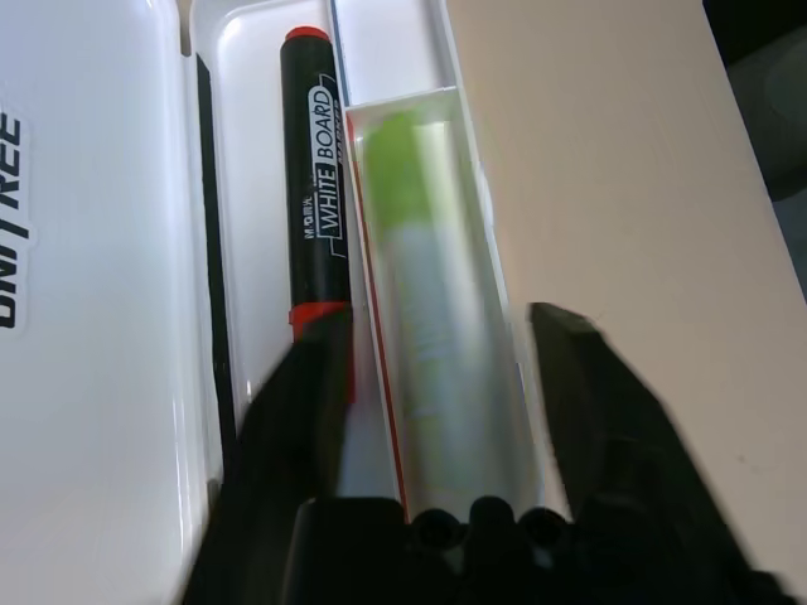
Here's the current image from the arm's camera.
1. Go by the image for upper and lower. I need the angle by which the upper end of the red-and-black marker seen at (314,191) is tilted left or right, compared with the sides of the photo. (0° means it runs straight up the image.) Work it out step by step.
Ends: upper (306,26); lower (321,337)
Result: Left by 3 degrees
